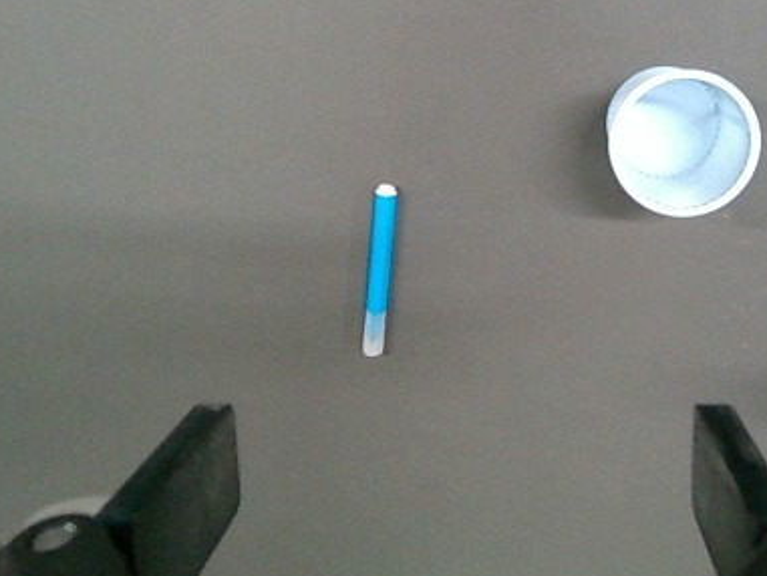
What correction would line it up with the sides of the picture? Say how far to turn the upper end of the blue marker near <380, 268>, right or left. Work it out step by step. Ends: upper <387, 184>; lower <372, 355>
Result: Turn it 5 degrees left
